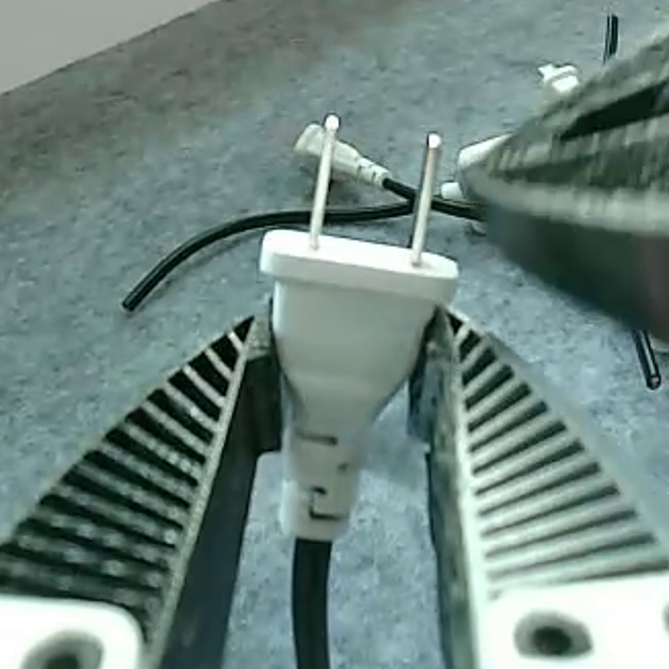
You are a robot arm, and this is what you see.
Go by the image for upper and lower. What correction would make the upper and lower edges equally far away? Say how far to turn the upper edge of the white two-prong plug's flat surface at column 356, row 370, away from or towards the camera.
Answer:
Turn it 34° away from the camera.
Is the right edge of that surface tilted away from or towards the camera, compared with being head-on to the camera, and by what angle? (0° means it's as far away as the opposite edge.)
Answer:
5° towards.
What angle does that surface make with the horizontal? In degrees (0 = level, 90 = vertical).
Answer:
79°.
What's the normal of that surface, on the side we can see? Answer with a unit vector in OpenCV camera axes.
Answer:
[-0.09, 0.53, -0.84]
